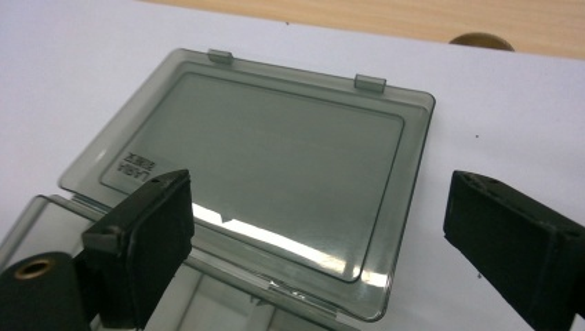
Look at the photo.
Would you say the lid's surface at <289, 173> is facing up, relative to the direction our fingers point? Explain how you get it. Normal (right, down, forward): [-0.17, -0.39, -0.91]
Fingers: [-0.01, -0.30, 0.95]
Result: Yes
